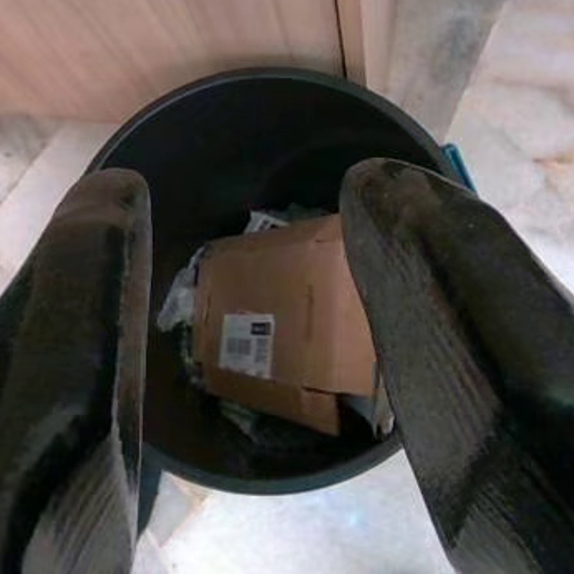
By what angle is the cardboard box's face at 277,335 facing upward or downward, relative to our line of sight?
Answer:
5° upward
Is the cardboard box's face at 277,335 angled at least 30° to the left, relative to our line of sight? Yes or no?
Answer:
yes
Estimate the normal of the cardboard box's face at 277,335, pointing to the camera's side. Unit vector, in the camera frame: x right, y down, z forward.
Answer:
[-0.77, -0.10, -0.63]
